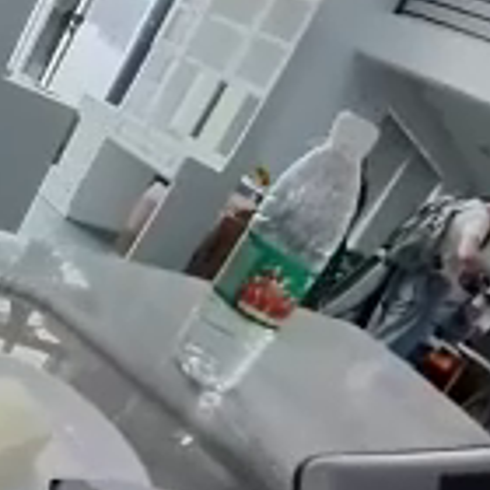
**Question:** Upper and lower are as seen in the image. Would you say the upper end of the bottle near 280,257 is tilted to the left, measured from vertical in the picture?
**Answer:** No.

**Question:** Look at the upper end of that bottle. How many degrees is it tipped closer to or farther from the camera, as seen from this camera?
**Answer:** Closer by 1°.

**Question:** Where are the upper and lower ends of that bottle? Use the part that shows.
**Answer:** 362,119 and 192,384

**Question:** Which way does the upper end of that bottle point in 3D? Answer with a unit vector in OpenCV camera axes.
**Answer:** x=0.54, y=-0.84, z=-0.03

